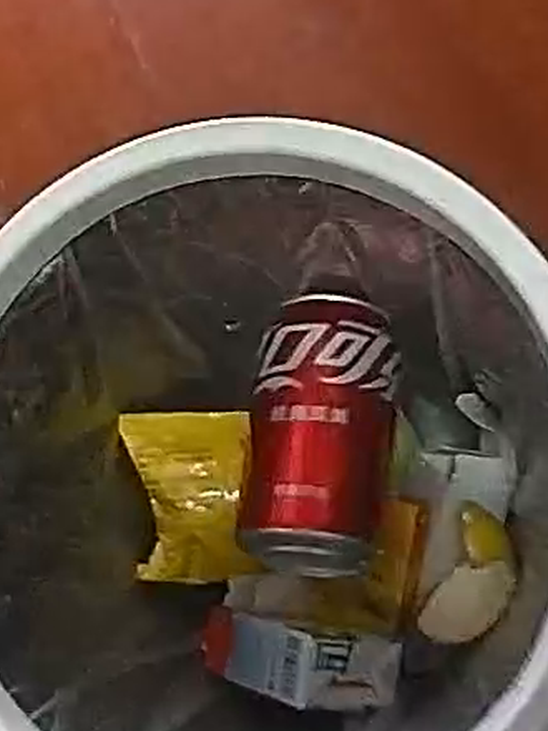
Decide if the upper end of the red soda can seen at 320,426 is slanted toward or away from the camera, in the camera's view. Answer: Away.
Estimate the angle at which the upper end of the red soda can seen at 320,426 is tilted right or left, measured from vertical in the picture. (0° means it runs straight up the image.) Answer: Right by 7°.
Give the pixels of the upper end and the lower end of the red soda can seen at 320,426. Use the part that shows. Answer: 338,273 and 302,579
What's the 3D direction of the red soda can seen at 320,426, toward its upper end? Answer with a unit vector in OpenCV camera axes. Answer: [0.13, -0.95, 0.28]
